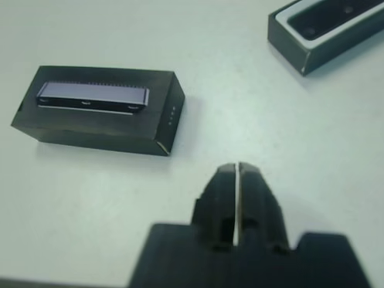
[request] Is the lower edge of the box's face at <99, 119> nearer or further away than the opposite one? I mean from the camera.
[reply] nearer
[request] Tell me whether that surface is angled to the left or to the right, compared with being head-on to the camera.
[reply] left
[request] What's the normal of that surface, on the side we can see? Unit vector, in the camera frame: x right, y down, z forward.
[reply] x=-0.26, y=-0.40, z=-0.88
